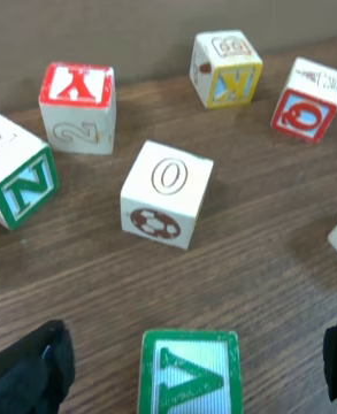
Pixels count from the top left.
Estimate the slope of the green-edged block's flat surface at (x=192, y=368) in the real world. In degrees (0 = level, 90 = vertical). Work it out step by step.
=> Normal (right, down, forward): x=0.05, y=-0.55, z=-0.83
Up: x=0.08, y=-0.56, z=-0.82
Result: 2°
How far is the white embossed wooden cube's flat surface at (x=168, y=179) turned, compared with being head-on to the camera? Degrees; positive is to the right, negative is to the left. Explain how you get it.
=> Normal (right, down, forward): x=0.08, y=-0.53, z=-0.85
Result: 6
